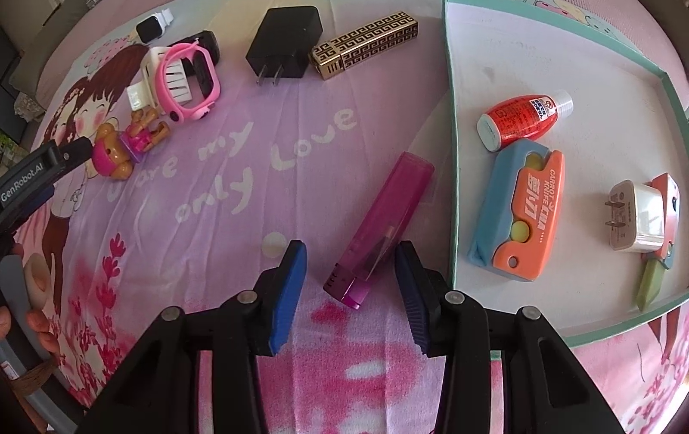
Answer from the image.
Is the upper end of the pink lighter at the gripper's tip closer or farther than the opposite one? Farther.
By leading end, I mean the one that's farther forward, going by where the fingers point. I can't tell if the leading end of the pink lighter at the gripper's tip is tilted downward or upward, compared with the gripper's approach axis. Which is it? Up.
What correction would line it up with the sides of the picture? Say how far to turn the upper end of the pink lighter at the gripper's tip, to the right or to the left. Turn it left by 30°.
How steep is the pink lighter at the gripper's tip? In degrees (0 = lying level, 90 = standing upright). 2°.
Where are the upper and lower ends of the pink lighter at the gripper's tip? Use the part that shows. x=420, y=157 and x=338, y=300
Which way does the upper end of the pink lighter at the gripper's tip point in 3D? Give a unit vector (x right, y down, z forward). (0.52, -0.84, 0.16)
